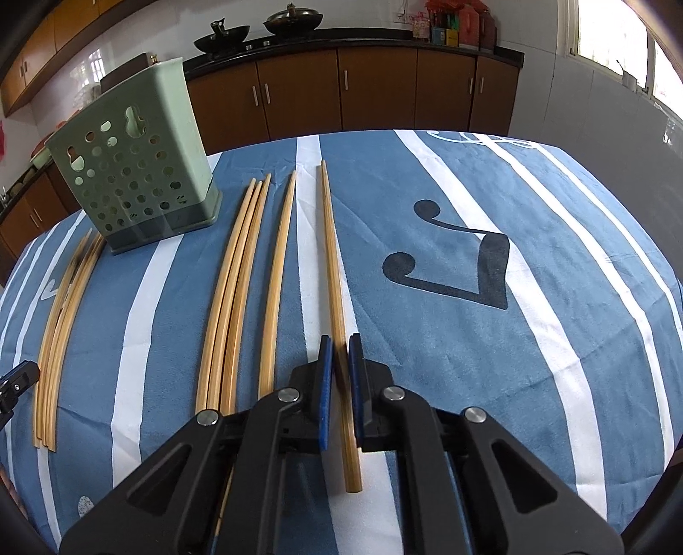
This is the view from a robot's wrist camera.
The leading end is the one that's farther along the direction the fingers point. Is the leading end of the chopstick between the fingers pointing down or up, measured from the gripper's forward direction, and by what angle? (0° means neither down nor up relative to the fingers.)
36° up
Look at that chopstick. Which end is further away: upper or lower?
Upper
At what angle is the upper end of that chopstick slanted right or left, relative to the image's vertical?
5° left
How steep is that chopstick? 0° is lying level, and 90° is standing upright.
0°
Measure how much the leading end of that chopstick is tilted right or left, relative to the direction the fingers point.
6° left
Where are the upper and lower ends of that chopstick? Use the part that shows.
(324, 160) and (354, 492)
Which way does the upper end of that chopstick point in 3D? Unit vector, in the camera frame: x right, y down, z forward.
x=-0.09, y=-0.77, z=0.63
